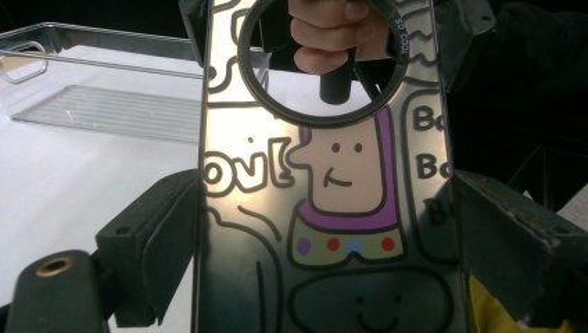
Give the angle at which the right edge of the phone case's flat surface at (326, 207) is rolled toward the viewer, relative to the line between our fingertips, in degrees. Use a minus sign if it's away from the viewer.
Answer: 0
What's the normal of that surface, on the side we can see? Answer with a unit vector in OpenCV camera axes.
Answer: [-0.01, -0.21, -0.98]
